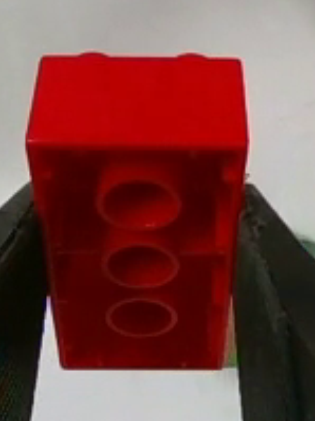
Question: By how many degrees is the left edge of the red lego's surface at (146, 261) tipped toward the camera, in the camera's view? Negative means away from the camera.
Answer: -3

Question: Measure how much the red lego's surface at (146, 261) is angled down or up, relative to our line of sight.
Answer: down by 52 deg

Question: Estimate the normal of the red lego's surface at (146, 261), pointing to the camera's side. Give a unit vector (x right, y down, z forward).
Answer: x=-0.02, y=0.75, z=-0.66

